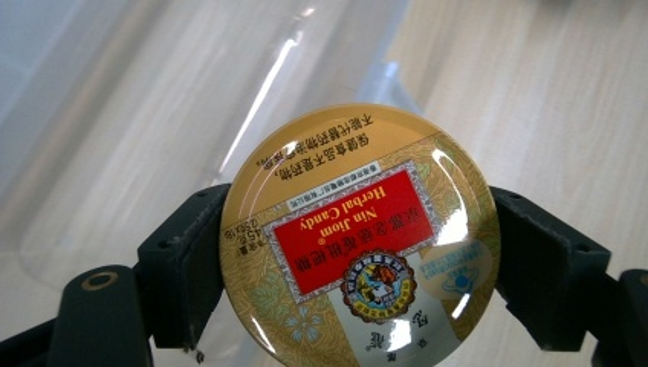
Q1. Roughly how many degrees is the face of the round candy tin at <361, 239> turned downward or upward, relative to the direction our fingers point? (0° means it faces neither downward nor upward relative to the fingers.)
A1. 21 deg up

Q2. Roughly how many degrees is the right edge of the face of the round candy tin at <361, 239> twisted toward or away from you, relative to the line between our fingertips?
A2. 2 deg away

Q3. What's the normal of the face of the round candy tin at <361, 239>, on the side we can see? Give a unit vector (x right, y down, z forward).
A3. [0.03, -0.04, -1.00]

